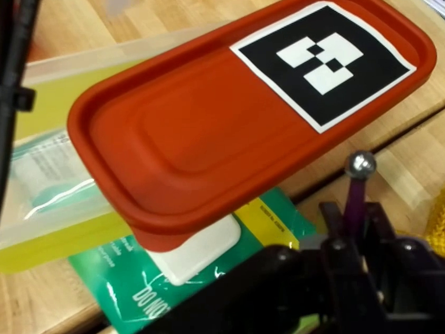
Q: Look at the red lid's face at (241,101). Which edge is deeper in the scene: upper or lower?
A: upper
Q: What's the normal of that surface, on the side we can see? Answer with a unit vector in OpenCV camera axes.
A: x=-0.06, y=-0.55, z=-0.83
